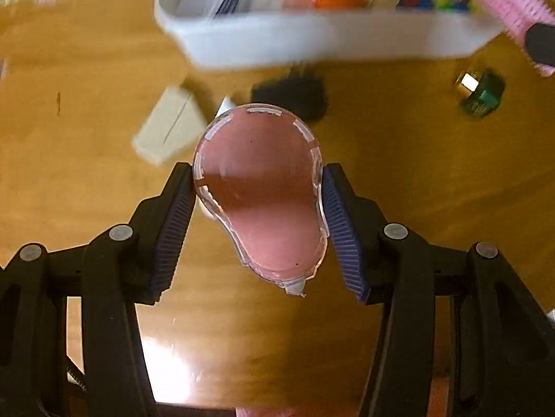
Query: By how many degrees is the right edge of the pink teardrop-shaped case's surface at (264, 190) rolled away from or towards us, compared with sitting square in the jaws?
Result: Away from us by 5 deg
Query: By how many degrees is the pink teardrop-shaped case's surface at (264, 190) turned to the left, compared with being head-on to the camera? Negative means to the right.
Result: -8
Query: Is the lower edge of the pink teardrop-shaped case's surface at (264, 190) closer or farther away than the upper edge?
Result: Farther away
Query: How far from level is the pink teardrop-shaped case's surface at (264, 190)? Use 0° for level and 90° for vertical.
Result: 16 deg
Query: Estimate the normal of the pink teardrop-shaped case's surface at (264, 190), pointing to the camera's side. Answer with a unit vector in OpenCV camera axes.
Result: [0.18, 0.22, -0.96]
